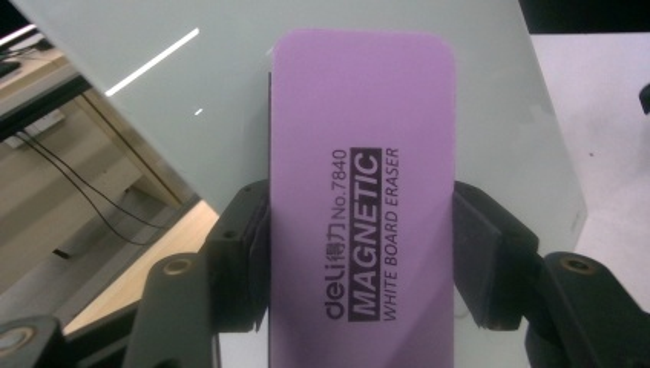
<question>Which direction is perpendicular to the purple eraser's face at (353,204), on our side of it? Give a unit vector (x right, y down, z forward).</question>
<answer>(0.09, -0.02, -1.00)</answer>
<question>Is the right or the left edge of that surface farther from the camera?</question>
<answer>right</answer>
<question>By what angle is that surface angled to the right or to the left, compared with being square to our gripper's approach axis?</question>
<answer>right by 6 deg</answer>
